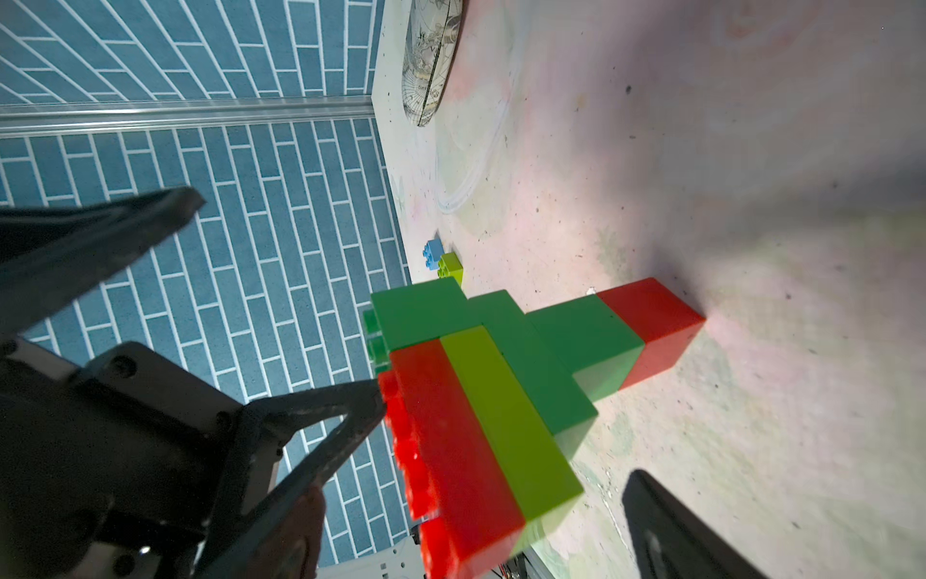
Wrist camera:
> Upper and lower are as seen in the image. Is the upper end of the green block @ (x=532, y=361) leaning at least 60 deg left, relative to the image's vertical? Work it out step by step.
Ends: upper (x=481, y=289); lower (x=591, y=443)
Result: no
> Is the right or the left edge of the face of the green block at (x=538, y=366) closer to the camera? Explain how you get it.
Normal (right, down, forward): x=0.10, y=-0.71, z=-0.69
Result: left
